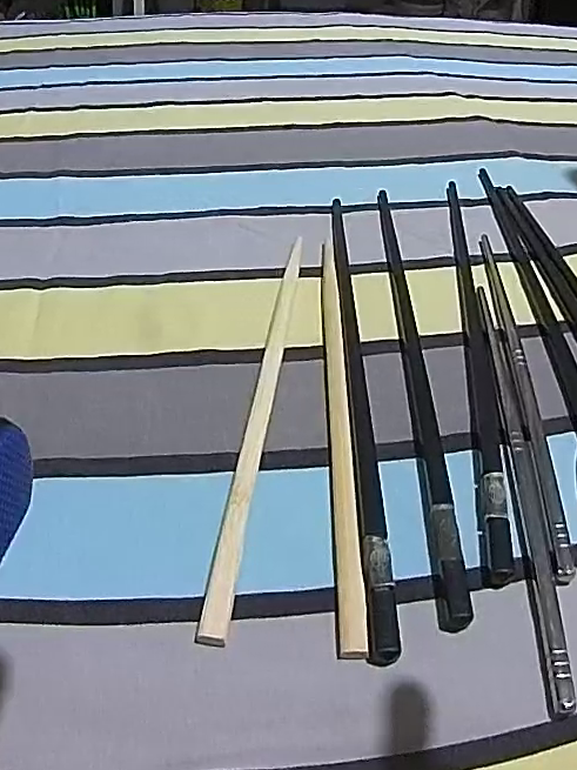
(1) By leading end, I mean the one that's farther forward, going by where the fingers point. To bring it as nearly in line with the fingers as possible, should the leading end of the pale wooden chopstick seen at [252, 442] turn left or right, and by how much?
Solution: turn it 7 deg left
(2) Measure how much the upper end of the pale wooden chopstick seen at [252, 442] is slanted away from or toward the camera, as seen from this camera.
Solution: 47 deg away from the camera
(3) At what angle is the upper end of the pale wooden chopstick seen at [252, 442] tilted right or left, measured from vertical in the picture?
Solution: 13 deg right
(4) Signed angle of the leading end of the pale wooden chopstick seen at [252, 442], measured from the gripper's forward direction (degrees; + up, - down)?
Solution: 14
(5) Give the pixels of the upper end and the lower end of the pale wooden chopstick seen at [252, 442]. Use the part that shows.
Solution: [299, 238] and [206, 644]
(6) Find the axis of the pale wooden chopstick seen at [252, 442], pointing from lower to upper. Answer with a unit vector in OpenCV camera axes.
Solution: (0.13, -0.67, 0.73)
